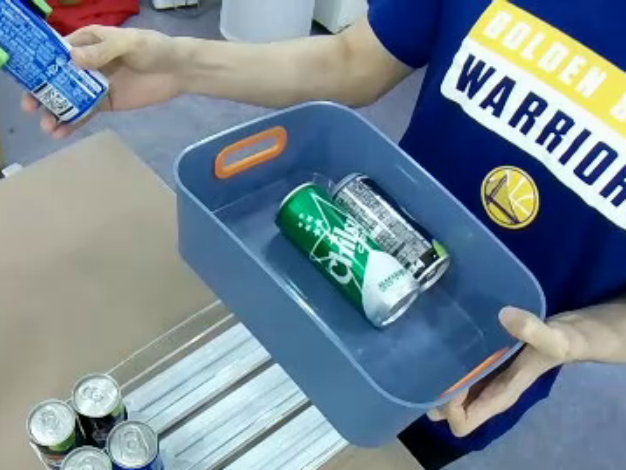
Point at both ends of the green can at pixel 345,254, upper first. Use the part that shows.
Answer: 289,194 and 400,315
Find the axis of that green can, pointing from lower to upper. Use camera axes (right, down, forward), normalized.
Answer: (-0.63, -0.69, 0.35)
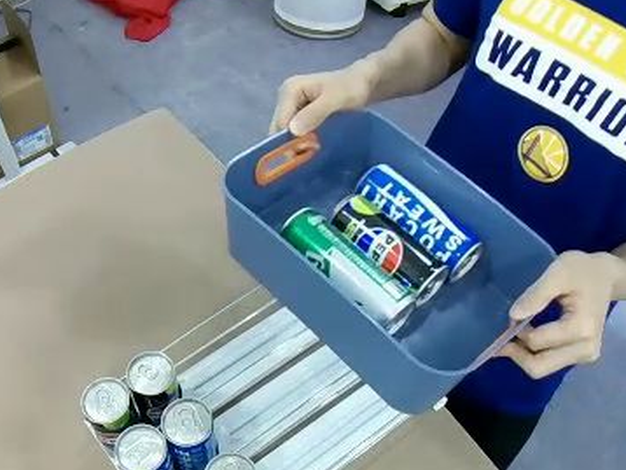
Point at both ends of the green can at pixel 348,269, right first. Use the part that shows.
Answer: 405,321 and 290,217
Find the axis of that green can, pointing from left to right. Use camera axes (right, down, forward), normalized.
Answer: (0.67, 0.59, -0.44)
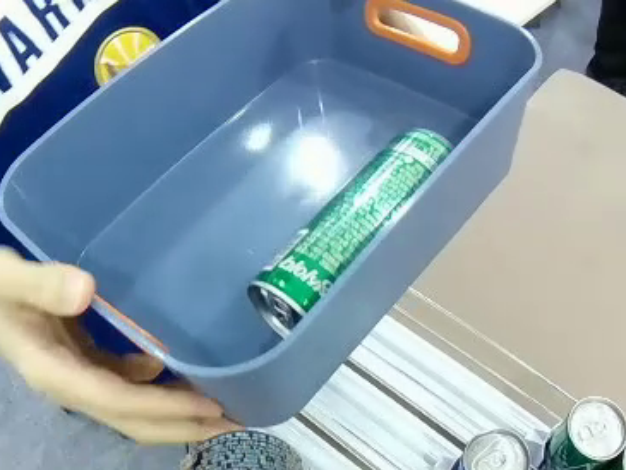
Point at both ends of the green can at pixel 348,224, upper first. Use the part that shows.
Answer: 436,131 and 262,318
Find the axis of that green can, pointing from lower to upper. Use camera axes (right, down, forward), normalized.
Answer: (0.62, -0.66, 0.42)
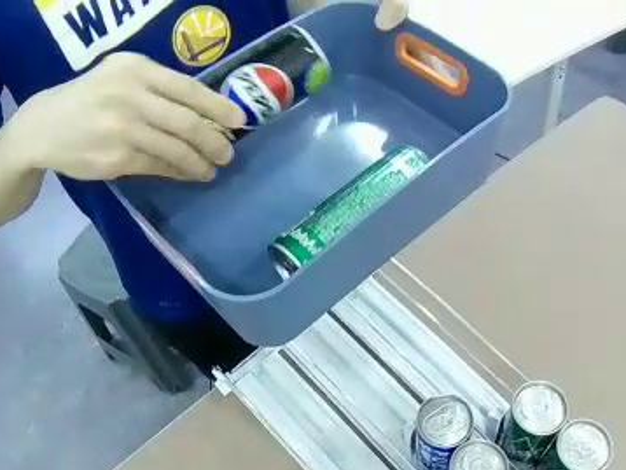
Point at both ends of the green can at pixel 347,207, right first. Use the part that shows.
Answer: 422,149 and 273,266
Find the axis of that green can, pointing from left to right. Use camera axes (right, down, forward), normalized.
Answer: (0.74, -0.60, 0.30)
